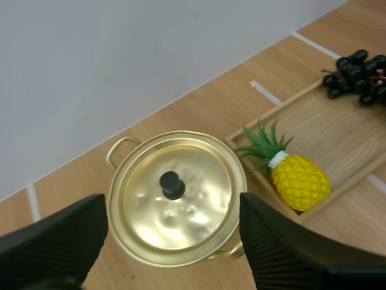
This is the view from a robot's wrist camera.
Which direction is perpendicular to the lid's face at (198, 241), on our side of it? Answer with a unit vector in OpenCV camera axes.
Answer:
[-0.20, -0.51, -0.84]
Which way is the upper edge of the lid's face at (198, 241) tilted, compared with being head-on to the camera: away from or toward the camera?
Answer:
Away
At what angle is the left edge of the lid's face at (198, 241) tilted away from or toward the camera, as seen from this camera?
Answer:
10° away
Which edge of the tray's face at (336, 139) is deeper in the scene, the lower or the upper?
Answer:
Upper
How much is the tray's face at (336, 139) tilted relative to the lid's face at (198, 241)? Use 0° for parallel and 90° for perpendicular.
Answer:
1°
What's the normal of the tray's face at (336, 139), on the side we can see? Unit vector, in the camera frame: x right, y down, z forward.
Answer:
[-0.18, -0.52, -0.83]
